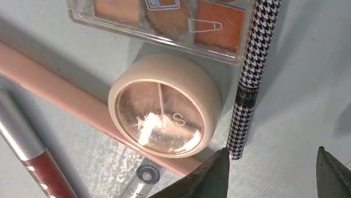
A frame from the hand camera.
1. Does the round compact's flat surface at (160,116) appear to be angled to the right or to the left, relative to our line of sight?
to the left
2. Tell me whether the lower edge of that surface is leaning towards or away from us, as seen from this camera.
away from us
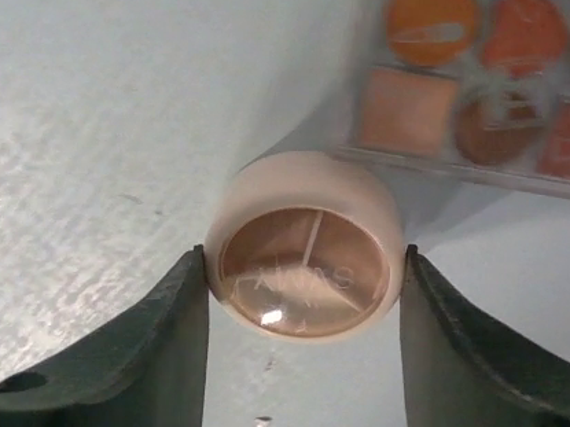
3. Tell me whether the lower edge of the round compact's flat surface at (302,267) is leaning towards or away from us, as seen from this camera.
away from us
